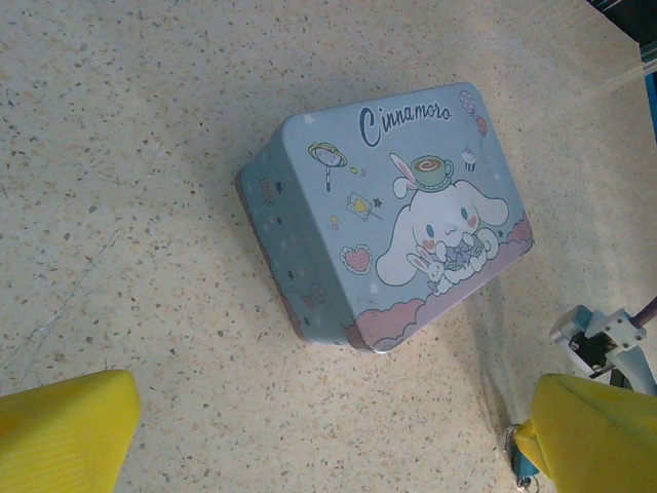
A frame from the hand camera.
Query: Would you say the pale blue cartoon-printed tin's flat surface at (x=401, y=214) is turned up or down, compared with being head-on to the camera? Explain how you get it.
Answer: Normal (right, down, forward): x=0.53, y=-0.17, z=-0.83
Result: up
